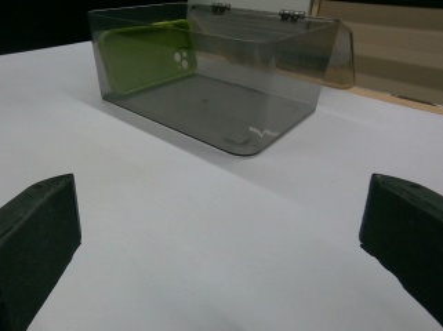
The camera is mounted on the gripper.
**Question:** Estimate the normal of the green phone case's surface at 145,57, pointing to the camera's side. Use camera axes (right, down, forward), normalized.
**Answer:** [-0.59, 0.43, -0.69]

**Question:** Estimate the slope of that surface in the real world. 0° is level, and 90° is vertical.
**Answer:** 89°

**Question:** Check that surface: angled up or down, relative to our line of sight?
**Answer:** down

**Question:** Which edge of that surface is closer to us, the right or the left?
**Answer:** the right edge

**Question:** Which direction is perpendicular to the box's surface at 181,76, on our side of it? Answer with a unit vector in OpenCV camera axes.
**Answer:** [-0.57, 0.42, -0.70]

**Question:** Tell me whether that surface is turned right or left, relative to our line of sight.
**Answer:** left

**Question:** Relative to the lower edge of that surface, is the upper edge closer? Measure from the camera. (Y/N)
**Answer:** Y

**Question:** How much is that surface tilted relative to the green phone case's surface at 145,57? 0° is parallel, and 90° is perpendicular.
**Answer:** 1°

